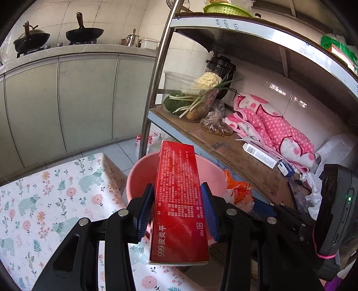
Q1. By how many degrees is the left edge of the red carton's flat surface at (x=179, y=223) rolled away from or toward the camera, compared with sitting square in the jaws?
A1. Toward by 12 deg

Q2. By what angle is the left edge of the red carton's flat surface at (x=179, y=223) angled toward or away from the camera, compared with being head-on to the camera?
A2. Toward by 14 deg

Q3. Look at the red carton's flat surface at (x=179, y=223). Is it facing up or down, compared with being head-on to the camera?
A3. Up

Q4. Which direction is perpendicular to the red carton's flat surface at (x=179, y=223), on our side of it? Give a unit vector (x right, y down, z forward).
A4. [0.23, -0.76, -0.61]

